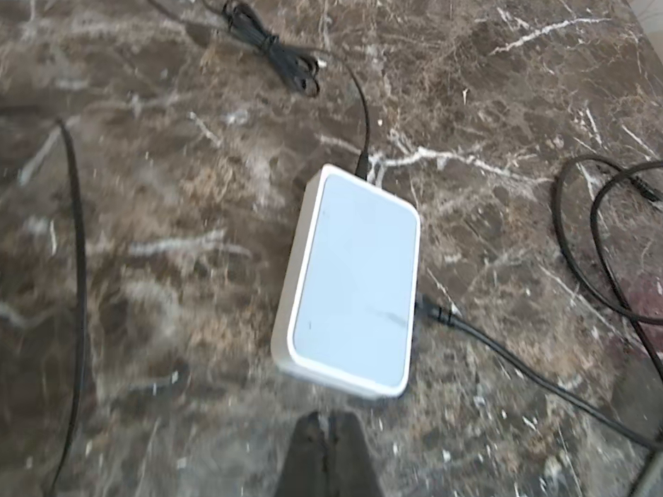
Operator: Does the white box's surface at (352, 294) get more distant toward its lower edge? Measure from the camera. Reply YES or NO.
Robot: NO
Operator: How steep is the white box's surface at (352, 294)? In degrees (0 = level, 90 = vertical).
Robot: 1 deg
